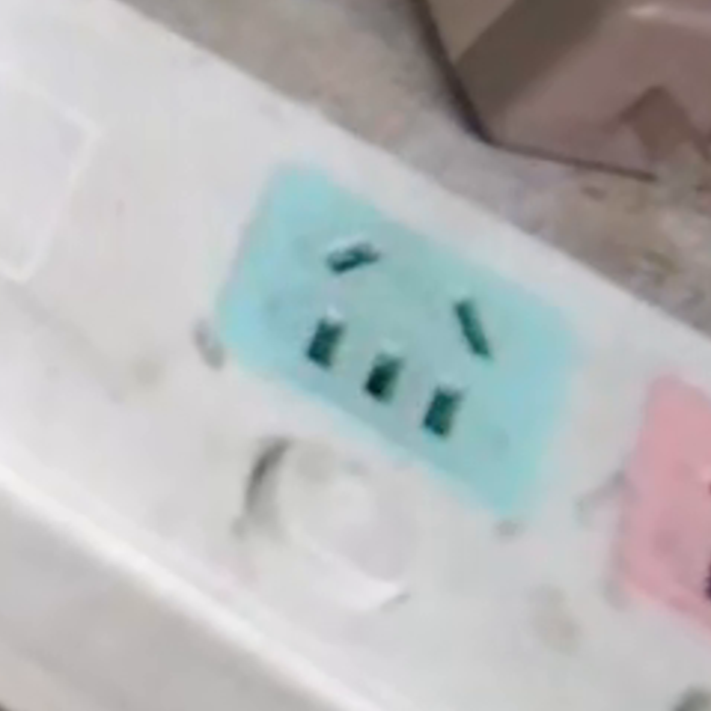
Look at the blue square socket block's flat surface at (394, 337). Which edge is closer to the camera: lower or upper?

Lower

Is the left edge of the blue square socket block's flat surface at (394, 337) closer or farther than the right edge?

Closer

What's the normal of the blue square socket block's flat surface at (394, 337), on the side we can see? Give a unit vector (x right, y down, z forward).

x=0.59, y=-0.56, z=-0.59

